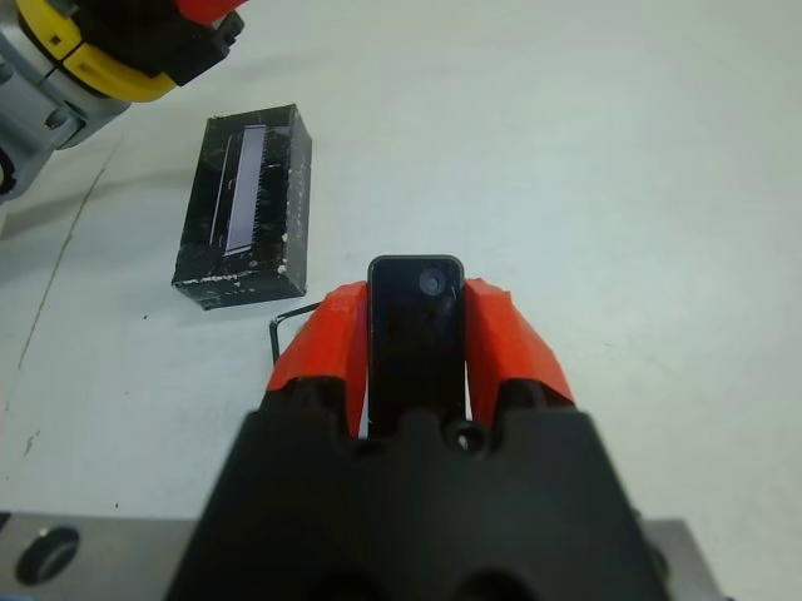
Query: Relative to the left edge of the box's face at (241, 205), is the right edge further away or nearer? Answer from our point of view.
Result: Nearer.
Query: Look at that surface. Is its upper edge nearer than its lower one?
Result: No.
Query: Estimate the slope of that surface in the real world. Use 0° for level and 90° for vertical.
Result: 1 degree.
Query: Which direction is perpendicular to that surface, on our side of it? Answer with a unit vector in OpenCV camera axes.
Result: (-0.16, -0.46, -0.87)
